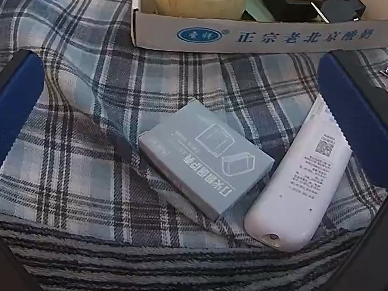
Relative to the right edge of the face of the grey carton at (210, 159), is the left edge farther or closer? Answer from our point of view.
closer
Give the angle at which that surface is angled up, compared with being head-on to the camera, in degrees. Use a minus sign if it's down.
25
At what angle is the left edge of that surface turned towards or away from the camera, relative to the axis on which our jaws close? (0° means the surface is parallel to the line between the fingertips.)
6 deg towards
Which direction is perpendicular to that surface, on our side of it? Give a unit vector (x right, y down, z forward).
(0.14, -0.45, -0.88)
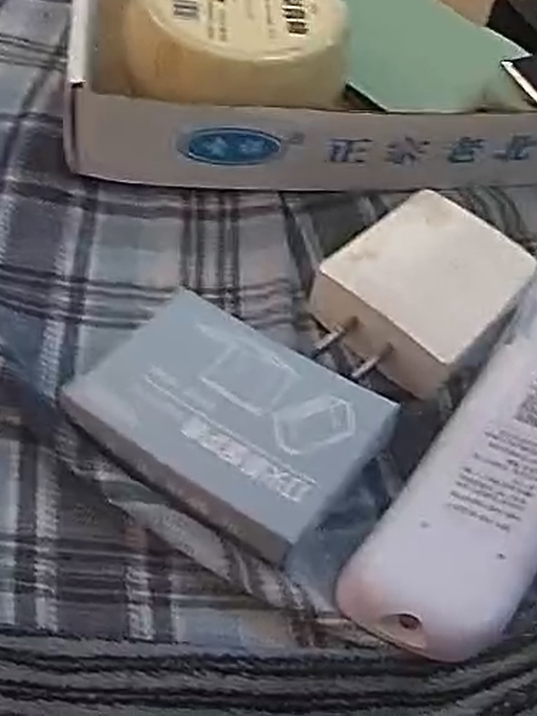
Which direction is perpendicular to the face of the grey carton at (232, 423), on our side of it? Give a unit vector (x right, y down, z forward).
(0.15, -0.55, -0.82)
